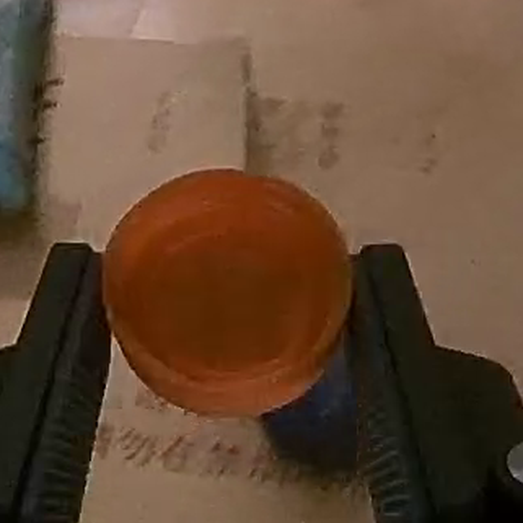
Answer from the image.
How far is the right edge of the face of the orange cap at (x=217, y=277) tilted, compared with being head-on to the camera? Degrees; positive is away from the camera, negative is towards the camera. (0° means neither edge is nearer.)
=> -5
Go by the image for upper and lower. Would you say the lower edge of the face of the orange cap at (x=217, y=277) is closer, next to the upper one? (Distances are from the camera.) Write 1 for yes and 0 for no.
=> 1
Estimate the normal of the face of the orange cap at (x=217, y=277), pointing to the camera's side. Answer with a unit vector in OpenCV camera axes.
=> x=-0.04, y=-0.30, z=-0.95
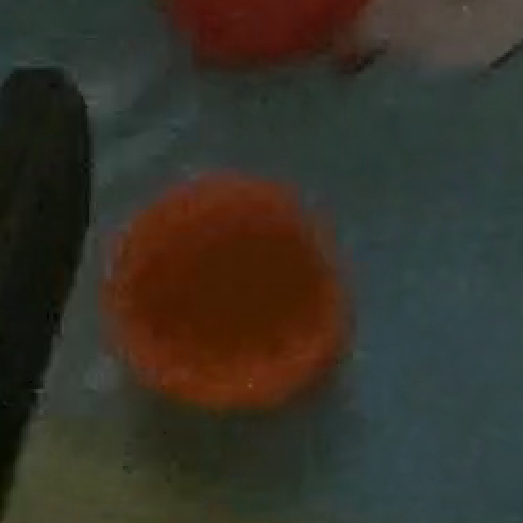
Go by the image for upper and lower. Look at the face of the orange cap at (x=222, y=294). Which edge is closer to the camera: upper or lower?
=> the lower edge
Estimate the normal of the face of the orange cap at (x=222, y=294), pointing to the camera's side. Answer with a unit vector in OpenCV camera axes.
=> x=-0.24, y=-0.16, z=-0.96
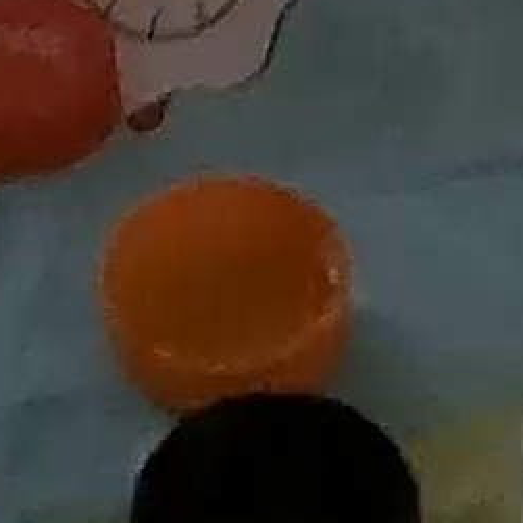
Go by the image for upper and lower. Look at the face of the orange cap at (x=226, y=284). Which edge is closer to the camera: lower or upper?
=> the lower edge
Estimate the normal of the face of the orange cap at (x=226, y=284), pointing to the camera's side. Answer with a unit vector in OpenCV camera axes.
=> x=0.02, y=-0.51, z=-0.86
